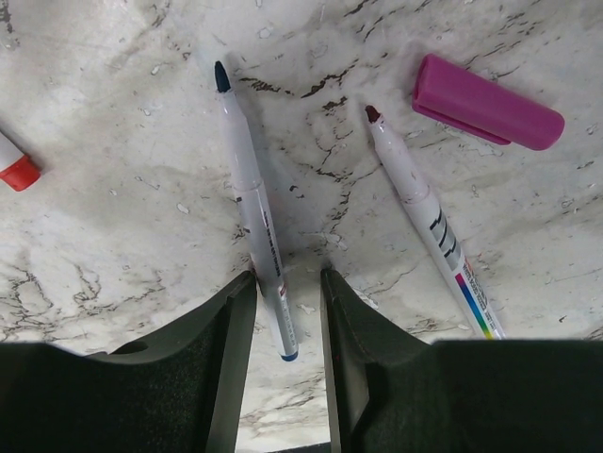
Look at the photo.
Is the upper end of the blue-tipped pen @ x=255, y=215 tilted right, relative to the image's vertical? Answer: No
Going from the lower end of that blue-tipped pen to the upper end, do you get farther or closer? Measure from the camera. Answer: Closer
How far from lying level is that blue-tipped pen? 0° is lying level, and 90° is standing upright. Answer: 3 degrees
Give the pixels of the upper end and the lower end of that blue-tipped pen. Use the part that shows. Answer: x=218, y=60 and x=291, y=360
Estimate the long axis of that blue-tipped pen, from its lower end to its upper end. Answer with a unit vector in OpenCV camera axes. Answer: (-0.12, -0.79, -0.60)
